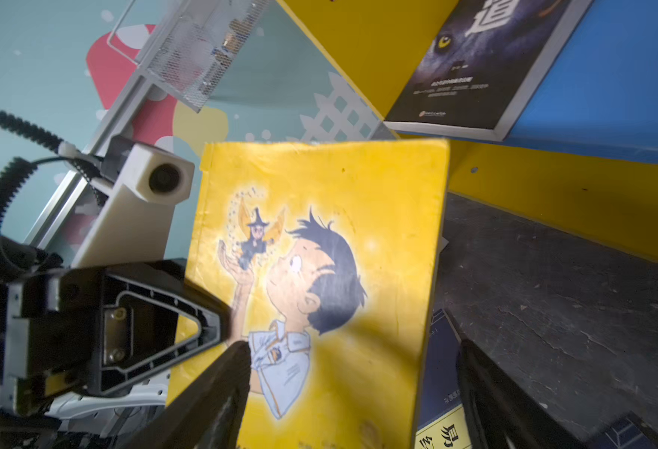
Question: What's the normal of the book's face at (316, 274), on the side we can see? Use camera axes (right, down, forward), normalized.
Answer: (-0.45, -0.03, -0.89)

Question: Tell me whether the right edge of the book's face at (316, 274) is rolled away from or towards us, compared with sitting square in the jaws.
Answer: Towards.

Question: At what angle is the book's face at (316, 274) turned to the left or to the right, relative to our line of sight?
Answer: Left by 30°.

